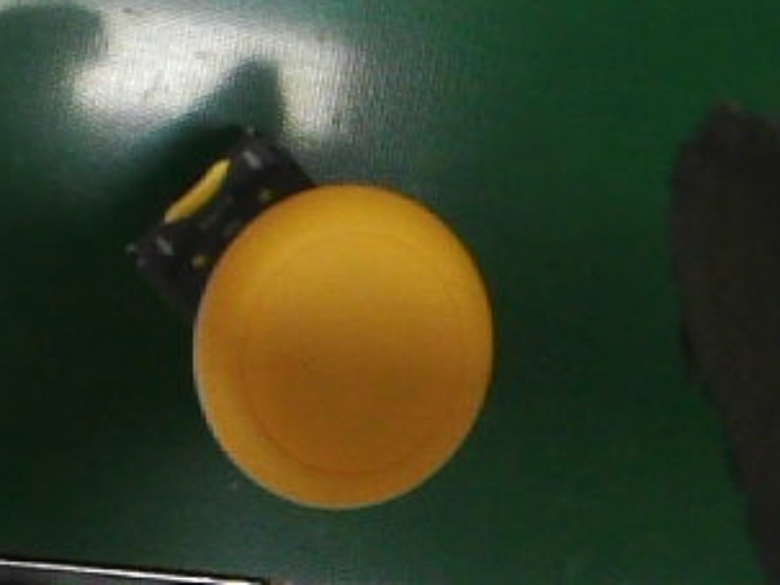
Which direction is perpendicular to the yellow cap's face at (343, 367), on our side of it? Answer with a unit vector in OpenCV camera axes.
x=0.21, y=0.12, z=-0.97
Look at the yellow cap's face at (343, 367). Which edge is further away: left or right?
right
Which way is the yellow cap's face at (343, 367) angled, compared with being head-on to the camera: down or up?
down
